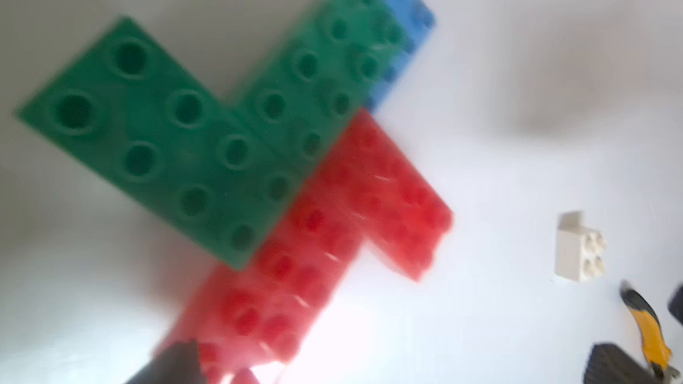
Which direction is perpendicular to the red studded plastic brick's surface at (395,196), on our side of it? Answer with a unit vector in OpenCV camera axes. x=0.51, y=0.12, z=-0.85
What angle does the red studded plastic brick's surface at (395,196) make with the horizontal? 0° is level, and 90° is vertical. 1°.
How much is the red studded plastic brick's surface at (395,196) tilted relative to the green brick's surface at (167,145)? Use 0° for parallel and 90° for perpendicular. 2°.
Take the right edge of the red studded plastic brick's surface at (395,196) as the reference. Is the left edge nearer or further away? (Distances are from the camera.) Nearer.
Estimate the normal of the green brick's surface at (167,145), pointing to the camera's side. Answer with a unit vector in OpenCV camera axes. x=0.54, y=0.13, z=-0.83
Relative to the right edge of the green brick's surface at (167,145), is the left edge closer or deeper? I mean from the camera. Closer.
